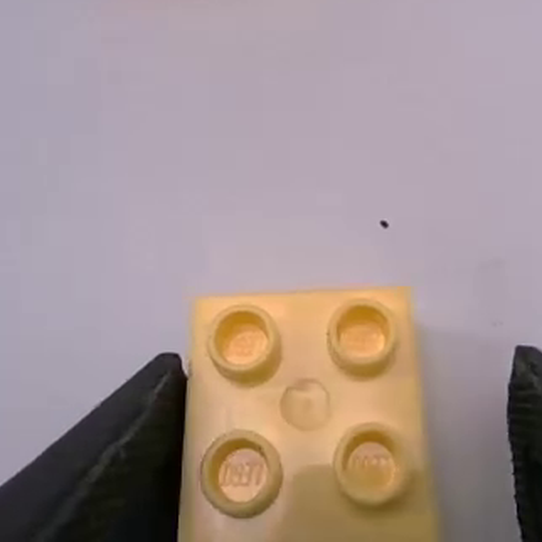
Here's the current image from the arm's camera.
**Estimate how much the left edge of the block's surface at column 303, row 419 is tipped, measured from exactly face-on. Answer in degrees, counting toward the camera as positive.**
-2

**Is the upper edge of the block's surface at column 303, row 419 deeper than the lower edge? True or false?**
True.

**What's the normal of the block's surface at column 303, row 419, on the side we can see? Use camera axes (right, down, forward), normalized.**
(-0.08, -0.37, -0.93)

